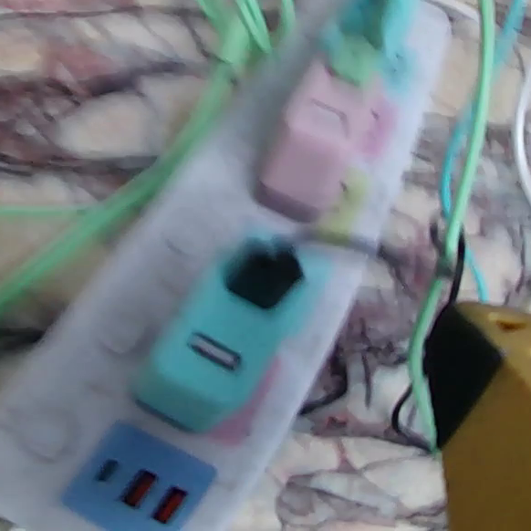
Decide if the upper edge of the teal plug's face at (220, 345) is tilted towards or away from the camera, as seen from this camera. away from the camera
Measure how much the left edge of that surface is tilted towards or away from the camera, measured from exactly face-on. towards the camera by 11 degrees
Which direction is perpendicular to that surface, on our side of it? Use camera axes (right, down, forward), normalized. (0.25, -0.32, -0.91)
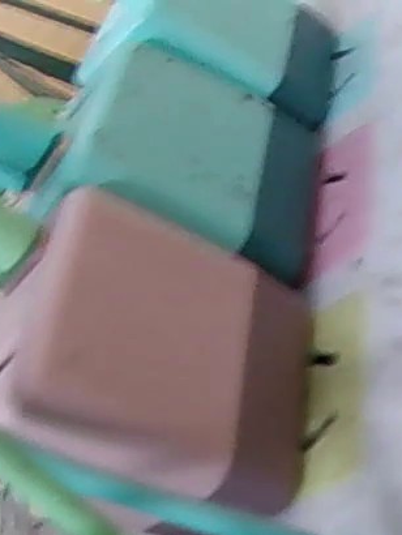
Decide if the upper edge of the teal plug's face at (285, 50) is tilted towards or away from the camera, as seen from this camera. away from the camera
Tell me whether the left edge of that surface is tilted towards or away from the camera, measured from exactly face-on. towards the camera
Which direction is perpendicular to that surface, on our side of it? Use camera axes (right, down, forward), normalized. (0.58, -0.44, -0.69)
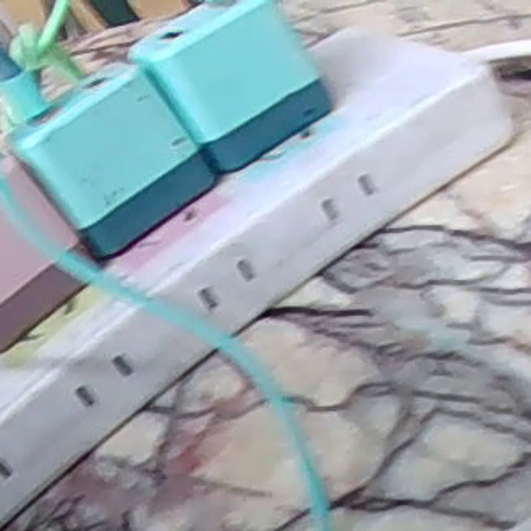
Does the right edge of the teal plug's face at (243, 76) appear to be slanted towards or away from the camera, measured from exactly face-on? away from the camera
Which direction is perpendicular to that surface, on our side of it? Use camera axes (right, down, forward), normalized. (0.44, 0.27, -0.86)
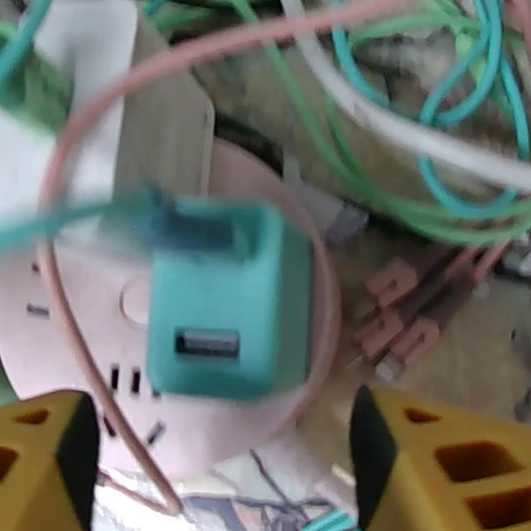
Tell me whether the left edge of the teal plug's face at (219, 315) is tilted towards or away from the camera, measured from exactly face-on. away from the camera
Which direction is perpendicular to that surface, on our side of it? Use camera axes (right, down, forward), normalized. (-0.19, -0.07, -0.98)
